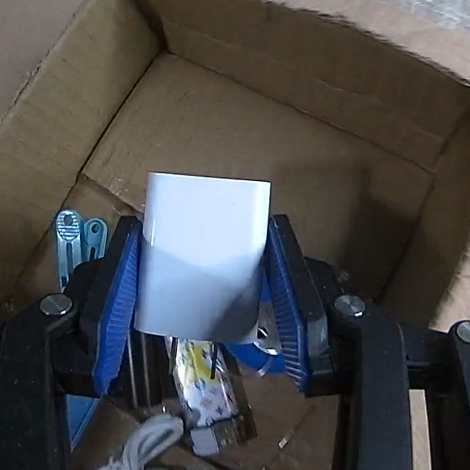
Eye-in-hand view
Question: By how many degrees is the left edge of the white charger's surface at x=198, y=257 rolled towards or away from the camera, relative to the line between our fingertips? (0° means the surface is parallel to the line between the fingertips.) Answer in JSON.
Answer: {"direction": "away", "degrees": 6}

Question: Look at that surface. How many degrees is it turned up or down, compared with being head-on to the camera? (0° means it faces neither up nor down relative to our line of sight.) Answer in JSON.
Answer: {"direction": "down", "degrees": 8}

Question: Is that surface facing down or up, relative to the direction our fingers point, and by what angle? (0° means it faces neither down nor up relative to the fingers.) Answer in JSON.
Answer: {"direction": "up", "degrees": 26}

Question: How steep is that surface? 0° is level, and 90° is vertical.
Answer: 13°.

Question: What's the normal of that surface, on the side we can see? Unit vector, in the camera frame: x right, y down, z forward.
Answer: (-0.02, 0.08, -1.00)

